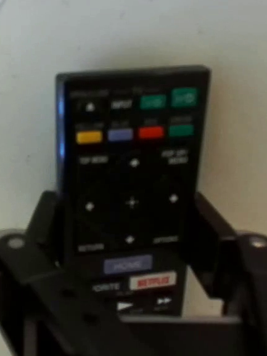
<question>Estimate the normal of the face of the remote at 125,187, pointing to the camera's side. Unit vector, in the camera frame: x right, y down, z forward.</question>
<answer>[0.31, 0.36, -0.88]</answer>
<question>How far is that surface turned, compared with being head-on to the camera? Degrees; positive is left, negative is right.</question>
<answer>-19</answer>
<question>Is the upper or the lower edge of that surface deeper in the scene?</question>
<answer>lower</answer>
